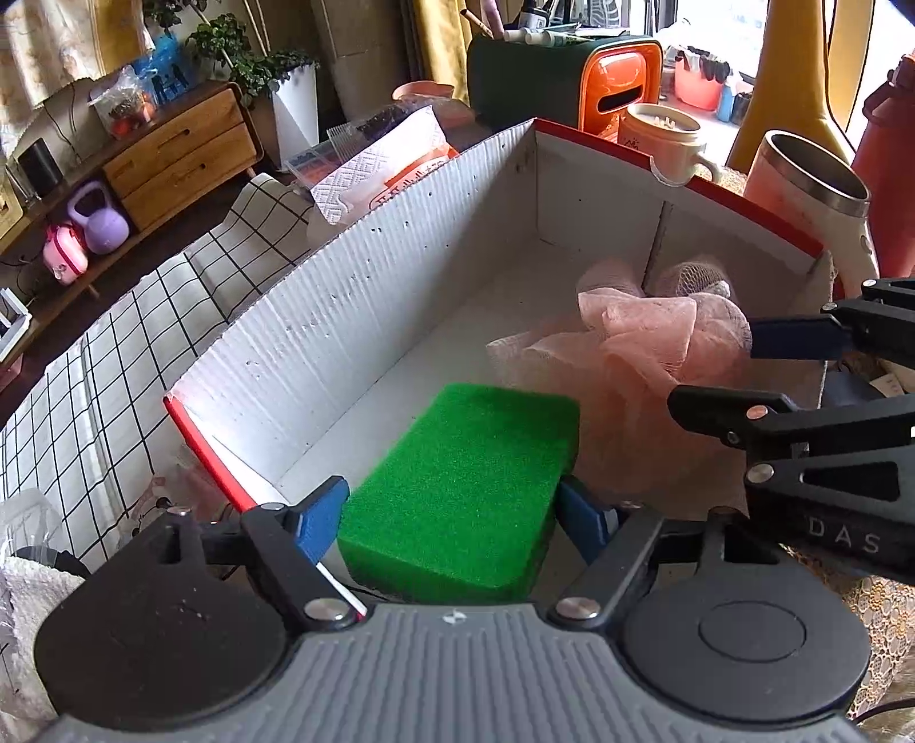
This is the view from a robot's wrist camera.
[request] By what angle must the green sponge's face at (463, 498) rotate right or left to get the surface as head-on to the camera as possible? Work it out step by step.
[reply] Normal (right, down, forward): (-0.09, -0.79, -0.60)
Result: Turn it right by 5°
